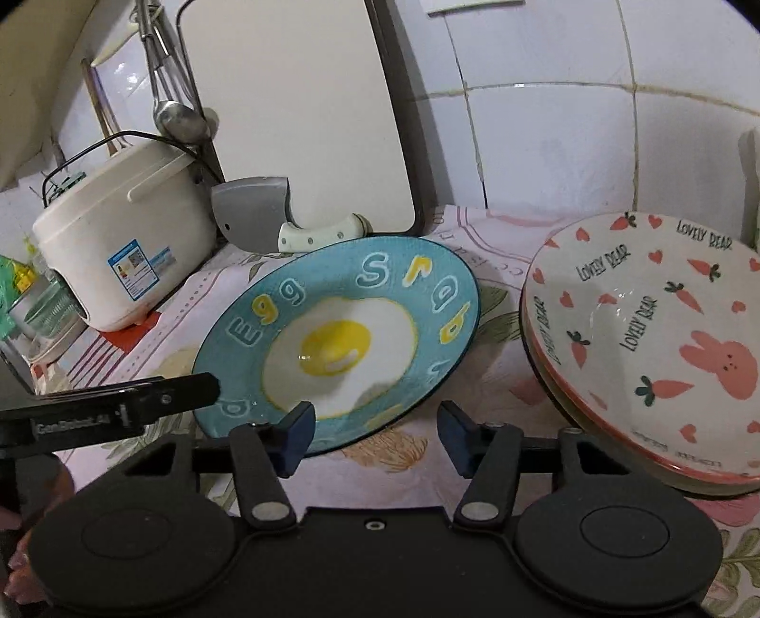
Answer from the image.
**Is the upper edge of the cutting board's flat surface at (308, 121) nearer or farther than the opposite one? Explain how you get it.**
Normal (right, down, forward): [-0.49, 0.53, -0.69]
Result: Nearer

